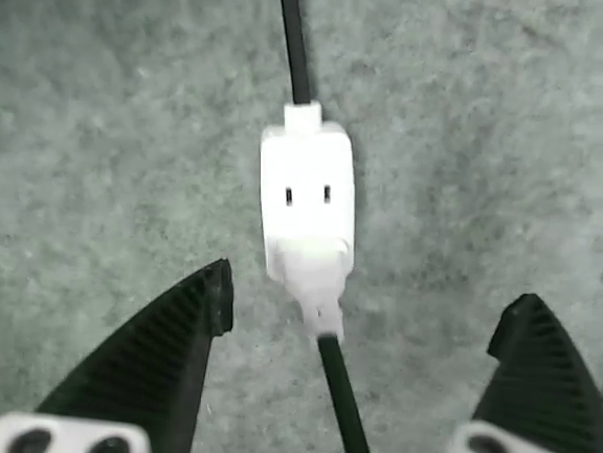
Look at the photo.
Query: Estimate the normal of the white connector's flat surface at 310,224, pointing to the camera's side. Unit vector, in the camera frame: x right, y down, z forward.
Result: x=0.08, y=0.40, z=-0.91
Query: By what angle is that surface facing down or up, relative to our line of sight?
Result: 23° down
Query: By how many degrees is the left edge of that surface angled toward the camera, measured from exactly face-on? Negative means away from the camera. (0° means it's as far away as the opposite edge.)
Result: 6
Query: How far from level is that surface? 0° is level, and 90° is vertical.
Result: 3°
